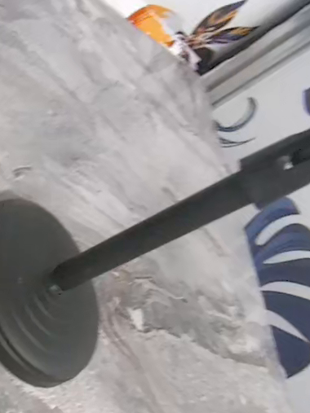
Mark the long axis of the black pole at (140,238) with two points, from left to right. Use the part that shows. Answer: (48,284) and (247,185)
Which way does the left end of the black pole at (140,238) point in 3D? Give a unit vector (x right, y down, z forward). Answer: x=-0.87, y=0.41, z=0.29
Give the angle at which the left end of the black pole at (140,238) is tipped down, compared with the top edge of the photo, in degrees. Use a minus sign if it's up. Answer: 27
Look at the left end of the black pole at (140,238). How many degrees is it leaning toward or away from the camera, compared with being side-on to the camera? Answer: 20° away
